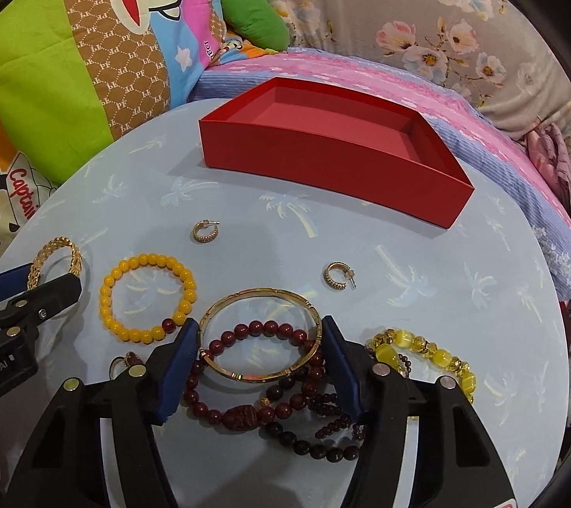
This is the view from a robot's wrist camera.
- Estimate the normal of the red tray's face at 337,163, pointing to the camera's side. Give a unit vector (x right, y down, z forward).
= [-0.25, 0.76, -0.60]
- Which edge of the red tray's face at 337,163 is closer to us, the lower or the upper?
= upper
